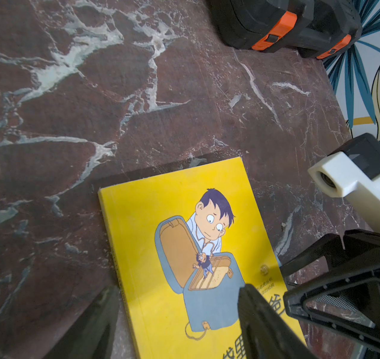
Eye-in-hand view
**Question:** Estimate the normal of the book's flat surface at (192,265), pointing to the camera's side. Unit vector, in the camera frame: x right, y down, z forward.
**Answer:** x=0.51, y=-0.22, z=-0.83

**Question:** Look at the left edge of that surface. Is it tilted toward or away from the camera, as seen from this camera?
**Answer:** Toward.

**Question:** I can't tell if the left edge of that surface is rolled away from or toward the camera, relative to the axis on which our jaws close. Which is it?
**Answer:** Toward.

